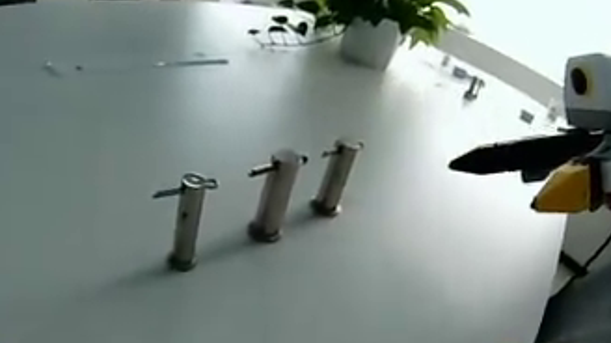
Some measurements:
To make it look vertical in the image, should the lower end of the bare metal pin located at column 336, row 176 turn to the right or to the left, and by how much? Turn it 19° right
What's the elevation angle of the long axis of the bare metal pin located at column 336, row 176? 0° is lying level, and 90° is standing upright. 86°
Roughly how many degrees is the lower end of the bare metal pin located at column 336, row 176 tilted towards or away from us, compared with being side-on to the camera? 24° away
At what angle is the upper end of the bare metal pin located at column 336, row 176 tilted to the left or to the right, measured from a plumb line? 2° left
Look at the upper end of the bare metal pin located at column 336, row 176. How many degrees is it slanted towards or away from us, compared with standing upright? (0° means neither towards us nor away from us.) 4° away
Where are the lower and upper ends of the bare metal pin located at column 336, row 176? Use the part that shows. column 322, row 215 and column 349, row 138
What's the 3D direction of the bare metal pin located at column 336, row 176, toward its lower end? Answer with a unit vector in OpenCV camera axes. [-0.27, 0.87, 0.41]
